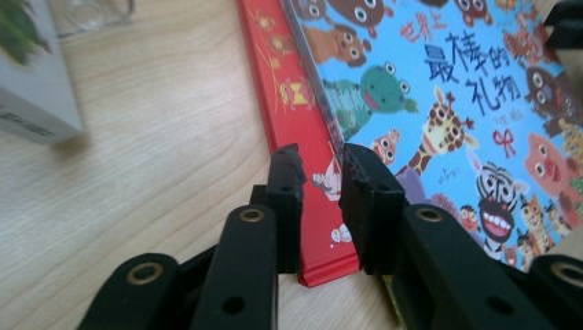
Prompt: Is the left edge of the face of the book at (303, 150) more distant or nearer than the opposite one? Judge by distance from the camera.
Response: Nearer

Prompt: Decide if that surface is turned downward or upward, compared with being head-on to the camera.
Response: Upward

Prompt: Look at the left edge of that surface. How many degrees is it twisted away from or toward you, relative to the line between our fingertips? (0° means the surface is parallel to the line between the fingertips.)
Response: 23° toward me

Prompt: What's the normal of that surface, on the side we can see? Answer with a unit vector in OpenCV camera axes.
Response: x=0.38, y=-0.22, z=-0.90

